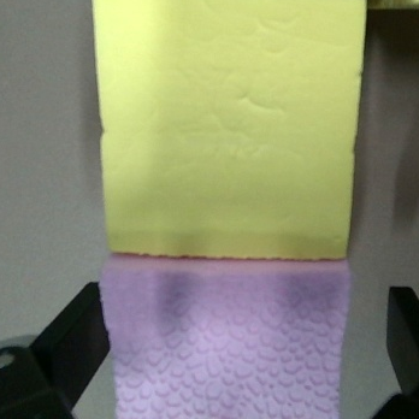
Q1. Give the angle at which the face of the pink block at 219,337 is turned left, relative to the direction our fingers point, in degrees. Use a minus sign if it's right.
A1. 0

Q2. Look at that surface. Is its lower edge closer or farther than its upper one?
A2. farther

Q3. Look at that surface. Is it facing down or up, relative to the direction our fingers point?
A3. down

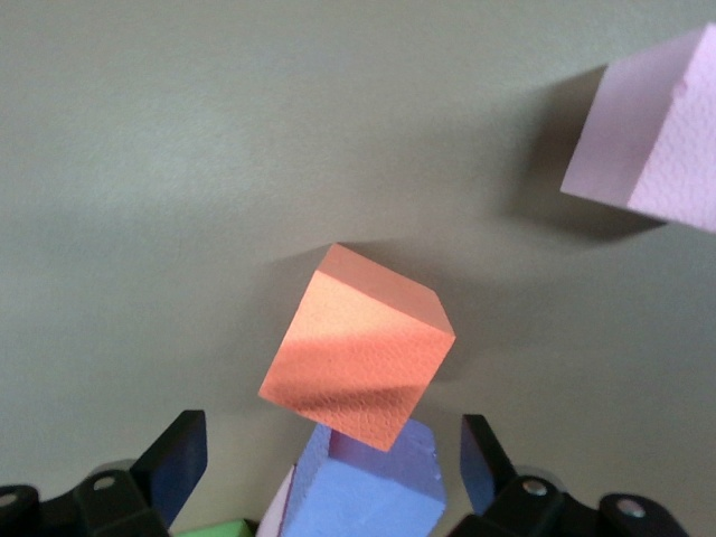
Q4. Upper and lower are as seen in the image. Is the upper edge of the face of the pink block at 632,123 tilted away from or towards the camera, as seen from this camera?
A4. away

